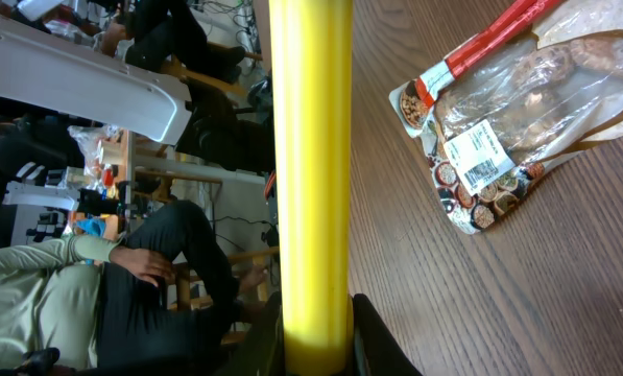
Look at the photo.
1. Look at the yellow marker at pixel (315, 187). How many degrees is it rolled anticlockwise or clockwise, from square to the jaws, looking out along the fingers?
Anticlockwise by 1°
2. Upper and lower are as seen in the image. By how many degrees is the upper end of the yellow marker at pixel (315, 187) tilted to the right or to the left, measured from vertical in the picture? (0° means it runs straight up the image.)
Left by 1°
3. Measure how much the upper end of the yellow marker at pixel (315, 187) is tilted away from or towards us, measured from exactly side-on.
Towards by 15°
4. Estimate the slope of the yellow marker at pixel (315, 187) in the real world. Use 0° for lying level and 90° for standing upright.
16°
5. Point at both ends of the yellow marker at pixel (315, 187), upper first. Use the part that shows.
(311, 0) and (319, 374)
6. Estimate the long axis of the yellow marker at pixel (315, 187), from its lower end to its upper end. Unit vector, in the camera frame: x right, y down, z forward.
(-0.02, -0.98, -0.20)
